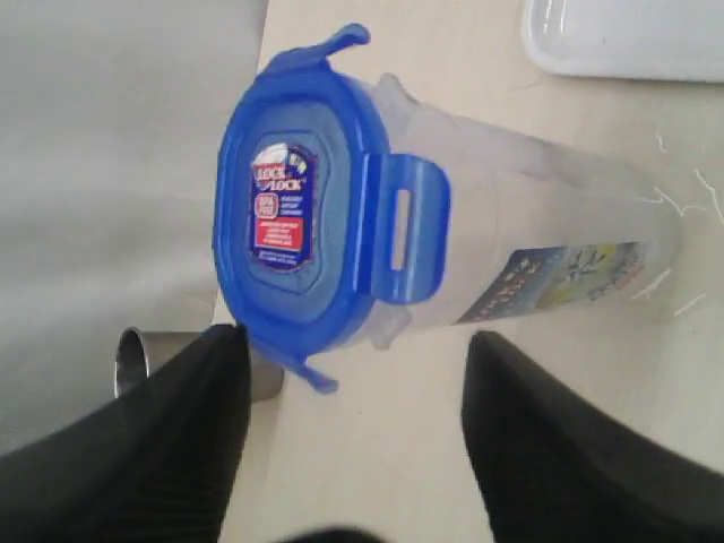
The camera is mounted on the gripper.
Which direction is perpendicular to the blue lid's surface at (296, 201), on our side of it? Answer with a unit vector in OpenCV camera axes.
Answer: x=-0.78, y=0.05, z=-0.62
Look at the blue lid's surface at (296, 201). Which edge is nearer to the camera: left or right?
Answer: Right
